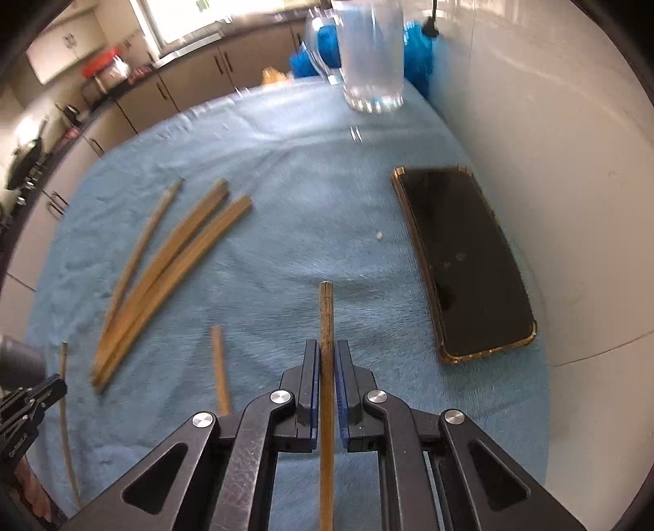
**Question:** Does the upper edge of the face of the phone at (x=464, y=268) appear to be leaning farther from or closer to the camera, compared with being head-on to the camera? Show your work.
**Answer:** Normal (right, down, forward): (-0.18, -0.45, -0.88)
Result: Farther from the camera

